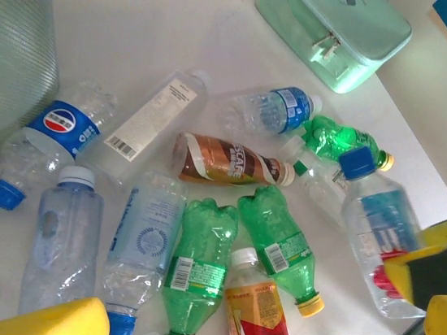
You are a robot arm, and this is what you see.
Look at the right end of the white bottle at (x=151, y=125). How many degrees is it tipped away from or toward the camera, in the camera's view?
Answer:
32 deg away
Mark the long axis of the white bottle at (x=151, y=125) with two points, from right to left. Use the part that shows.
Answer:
(x=204, y=74) and (x=97, y=177)
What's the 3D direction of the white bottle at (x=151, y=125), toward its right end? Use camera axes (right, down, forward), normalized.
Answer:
[0.50, -0.67, 0.55]
